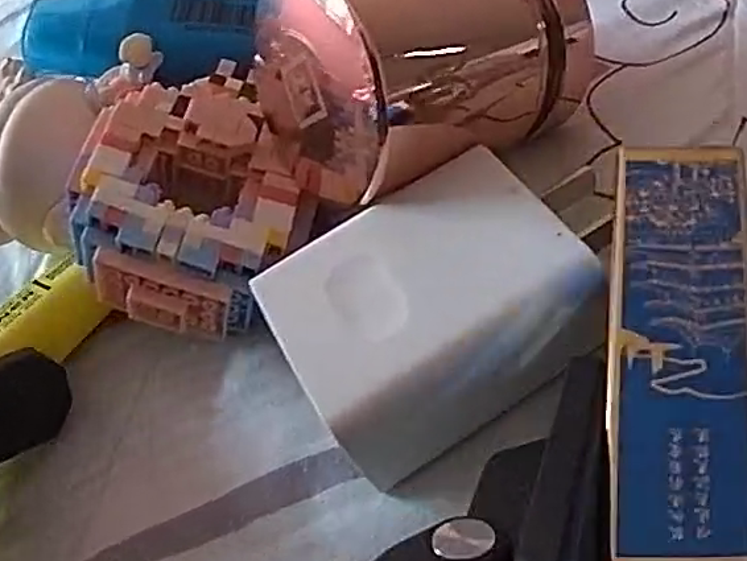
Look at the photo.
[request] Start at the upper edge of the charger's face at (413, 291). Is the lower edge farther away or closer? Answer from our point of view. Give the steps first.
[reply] Normal (right, down, forward): [-0.34, -0.58, -0.74]
Result: Closer.
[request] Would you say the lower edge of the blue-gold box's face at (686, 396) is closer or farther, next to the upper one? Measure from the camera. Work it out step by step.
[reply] Normal (right, down, forward): [-0.26, -0.51, -0.82]
Result: Closer.
